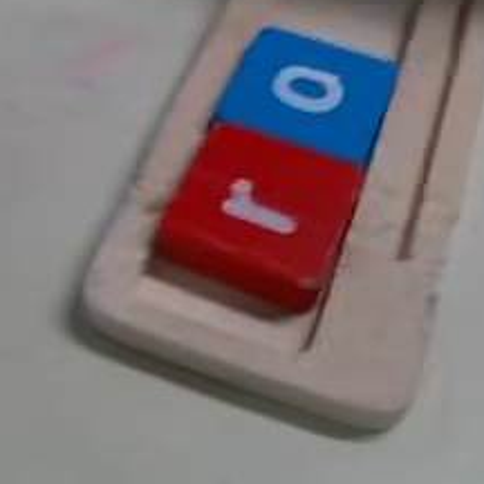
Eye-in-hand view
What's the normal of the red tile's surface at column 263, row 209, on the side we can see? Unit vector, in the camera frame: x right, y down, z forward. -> [0.13, -0.58, -0.80]
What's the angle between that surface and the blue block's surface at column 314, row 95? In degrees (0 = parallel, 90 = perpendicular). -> 0°.
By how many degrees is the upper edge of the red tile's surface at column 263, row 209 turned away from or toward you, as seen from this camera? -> 38° away.
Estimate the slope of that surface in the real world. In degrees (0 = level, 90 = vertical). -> 0°.
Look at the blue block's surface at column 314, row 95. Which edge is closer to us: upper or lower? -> Lower.
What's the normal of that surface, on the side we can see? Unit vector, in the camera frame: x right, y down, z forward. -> [0.13, -0.58, -0.80]
